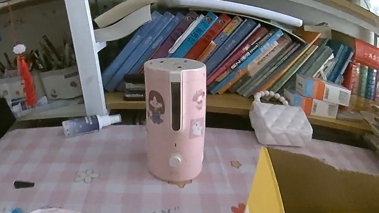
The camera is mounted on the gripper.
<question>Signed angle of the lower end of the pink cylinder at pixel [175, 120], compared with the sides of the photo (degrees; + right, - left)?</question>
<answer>1</answer>
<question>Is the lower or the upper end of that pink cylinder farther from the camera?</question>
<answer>lower</answer>
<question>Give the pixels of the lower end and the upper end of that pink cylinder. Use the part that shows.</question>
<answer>[174, 182] and [173, 58]</answer>
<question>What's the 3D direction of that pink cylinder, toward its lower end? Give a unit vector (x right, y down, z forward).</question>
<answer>(-0.03, 0.94, 0.34)</answer>
